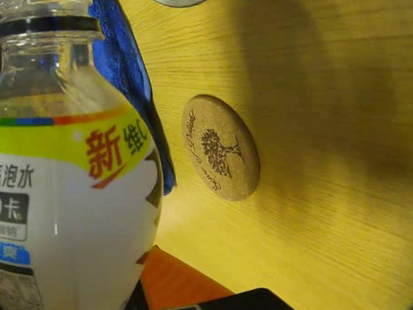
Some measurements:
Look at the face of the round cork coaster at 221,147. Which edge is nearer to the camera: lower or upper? upper
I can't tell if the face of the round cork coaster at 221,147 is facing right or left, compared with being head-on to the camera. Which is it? left
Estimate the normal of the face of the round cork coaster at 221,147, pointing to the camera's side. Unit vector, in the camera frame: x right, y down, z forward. [-0.80, 0.40, -0.45]
